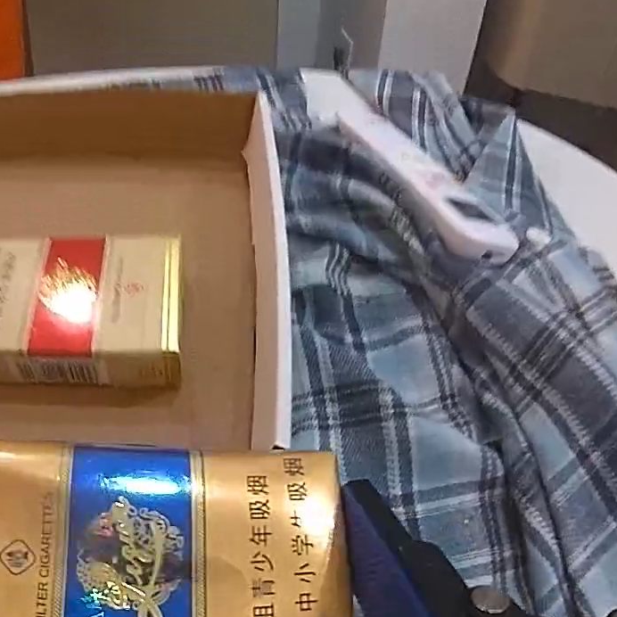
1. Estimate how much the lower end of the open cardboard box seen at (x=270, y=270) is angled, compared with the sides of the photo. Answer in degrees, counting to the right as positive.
3
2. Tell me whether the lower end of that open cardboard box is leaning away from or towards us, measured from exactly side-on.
Towards.
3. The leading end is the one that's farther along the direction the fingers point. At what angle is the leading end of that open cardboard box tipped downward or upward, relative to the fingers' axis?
Up by 39°.
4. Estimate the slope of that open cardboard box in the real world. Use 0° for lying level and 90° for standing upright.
1°.
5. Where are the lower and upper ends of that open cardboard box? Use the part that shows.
(x=275, y=448) and (x=255, y=93)
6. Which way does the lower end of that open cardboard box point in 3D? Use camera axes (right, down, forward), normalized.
x=0.07, y=0.77, z=-0.63
